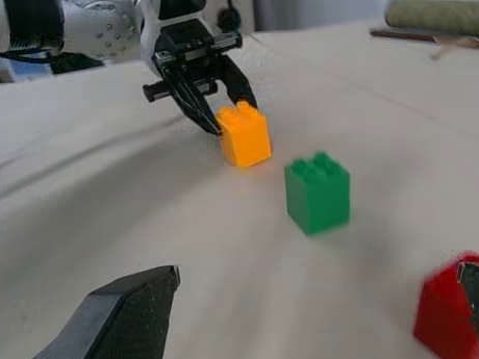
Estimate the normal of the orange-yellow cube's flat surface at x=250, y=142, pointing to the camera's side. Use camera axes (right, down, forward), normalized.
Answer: x=0.35, y=0.51, z=-0.78
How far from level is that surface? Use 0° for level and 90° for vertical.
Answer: 83°.
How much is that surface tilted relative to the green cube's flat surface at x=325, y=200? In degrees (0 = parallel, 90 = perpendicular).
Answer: 7°.
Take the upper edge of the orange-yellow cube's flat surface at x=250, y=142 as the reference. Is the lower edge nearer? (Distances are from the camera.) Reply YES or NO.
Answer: NO
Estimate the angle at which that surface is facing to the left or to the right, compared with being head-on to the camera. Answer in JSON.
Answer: {"direction": "right", "degrees": 24}
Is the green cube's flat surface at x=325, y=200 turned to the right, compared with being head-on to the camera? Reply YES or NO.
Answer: YES
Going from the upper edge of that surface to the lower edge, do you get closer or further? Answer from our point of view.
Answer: Further.
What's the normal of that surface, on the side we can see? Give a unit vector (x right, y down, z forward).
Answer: x=0.36, y=0.41, z=-0.84
